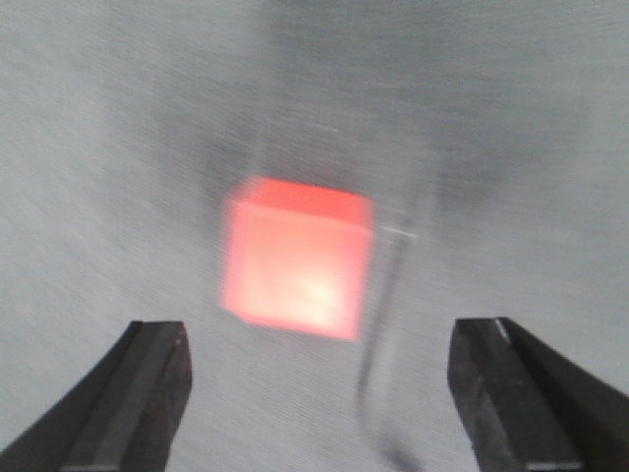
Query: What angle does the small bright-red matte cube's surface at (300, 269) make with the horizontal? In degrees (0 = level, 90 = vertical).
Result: 2 deg.
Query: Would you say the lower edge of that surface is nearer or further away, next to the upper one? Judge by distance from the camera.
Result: Further away.
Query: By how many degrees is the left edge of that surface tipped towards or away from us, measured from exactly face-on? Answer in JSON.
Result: {"direction": "away", "degrees": 8}
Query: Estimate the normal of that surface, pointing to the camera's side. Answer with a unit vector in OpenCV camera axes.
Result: [-0.09, 0.32, -0.94]
